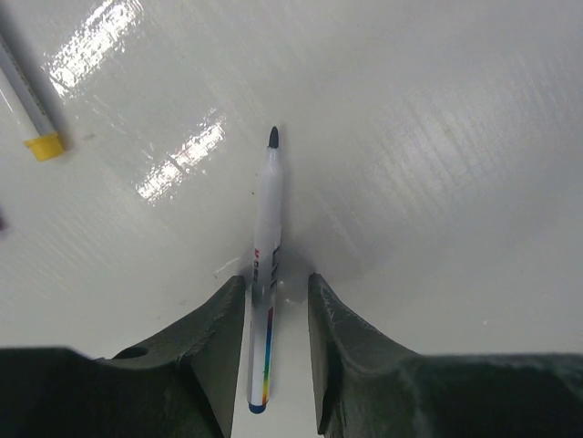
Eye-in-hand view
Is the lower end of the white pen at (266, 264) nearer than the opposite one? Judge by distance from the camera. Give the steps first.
Ends: lower (257, 412); upper (274, 127)
Axis, upper to lower (right, down, forward): (-0.08, 0.94, 0.33)
Result: nope

